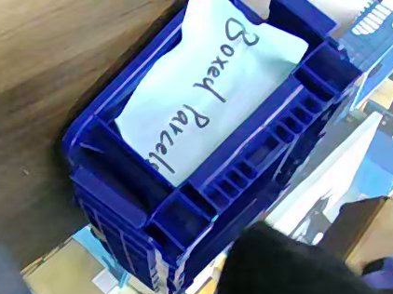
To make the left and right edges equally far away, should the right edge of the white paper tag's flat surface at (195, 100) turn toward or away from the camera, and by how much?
Turn it toward the camera by 8 deg.
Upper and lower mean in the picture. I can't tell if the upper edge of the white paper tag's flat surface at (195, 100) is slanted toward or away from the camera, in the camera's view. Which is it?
Away.
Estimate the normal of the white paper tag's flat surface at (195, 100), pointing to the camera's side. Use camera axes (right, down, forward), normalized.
(0.13, -0.31, -0.94)
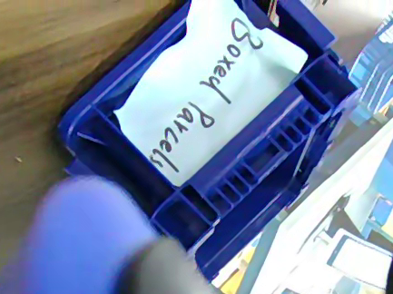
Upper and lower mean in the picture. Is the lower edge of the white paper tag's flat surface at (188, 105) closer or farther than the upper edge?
Closer.
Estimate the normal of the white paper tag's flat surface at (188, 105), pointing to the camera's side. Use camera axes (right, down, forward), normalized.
(0.03, -0.31, -0.95)
